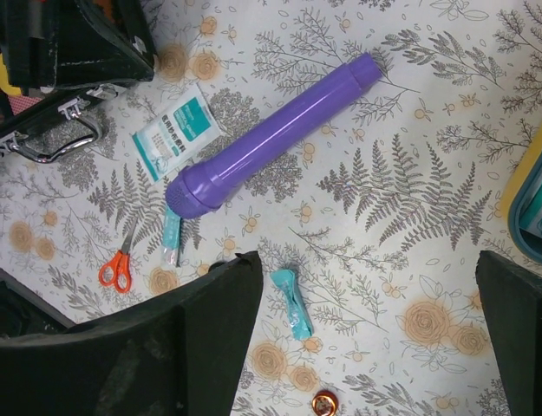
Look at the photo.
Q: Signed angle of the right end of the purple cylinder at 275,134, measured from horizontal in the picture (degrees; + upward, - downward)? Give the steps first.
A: Ends: right 374,61; left 173,211
Result: 37
